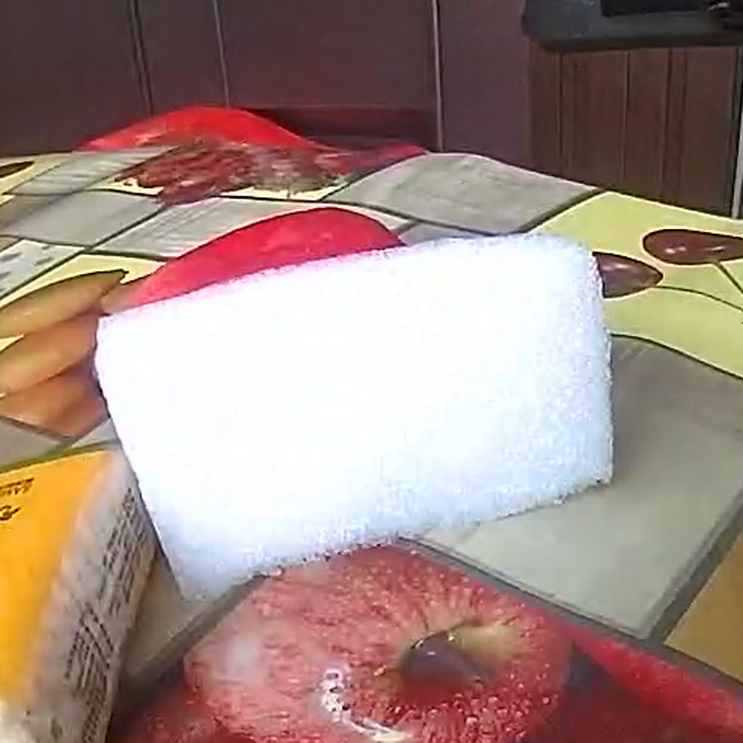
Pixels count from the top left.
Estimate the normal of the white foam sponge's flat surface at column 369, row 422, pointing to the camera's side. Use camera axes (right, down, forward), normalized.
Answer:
[0.18, 0.29, -0.94]
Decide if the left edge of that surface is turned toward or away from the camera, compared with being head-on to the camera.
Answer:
toward the camera
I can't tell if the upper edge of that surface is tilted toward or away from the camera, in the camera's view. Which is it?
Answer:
toward the camera
